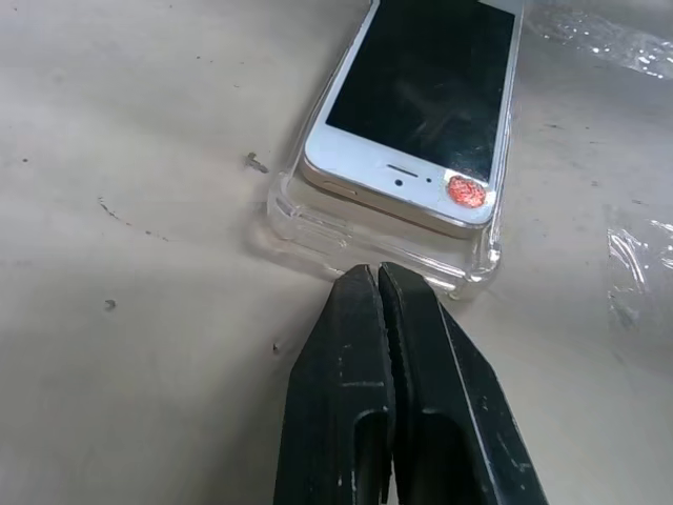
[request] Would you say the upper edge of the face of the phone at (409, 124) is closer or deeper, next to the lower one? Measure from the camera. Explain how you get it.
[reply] Normal (right, down, forward): (0.16, -0.48, -0.86)
Result: Deeper.
